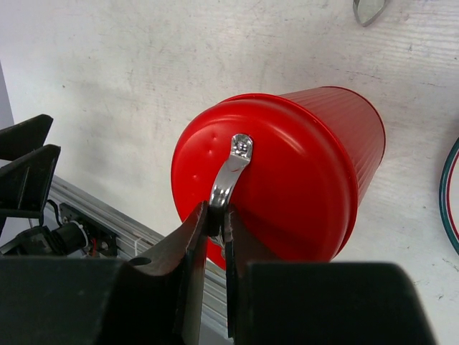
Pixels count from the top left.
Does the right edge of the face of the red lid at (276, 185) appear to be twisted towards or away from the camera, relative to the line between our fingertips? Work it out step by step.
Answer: Normal (right, down, forward): (-0.48, 0.29, -0.83)
Line between the fingertips: (1.00, 0.01, 0.00)
Result: towards
